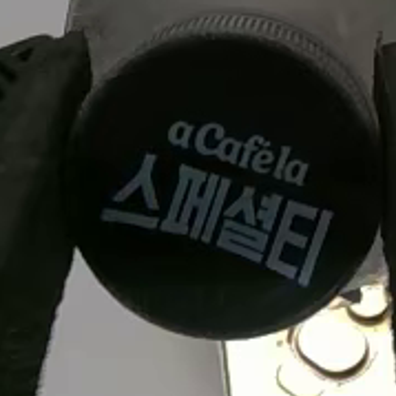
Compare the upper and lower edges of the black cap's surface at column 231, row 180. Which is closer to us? Upper
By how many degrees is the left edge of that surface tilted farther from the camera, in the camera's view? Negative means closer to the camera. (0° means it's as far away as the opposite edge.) 7
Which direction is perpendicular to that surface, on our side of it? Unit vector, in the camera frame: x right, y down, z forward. (-0.15, 0.26, -0.95)
